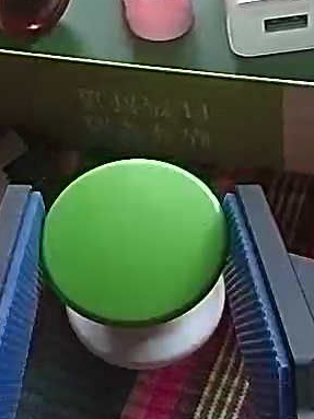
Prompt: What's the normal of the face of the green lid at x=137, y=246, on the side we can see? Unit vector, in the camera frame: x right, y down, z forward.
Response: [-0.07, -0.43, -0.90]

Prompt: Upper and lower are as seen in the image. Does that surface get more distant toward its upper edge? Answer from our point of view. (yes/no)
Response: yes

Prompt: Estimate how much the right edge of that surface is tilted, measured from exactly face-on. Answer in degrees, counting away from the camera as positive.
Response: -6

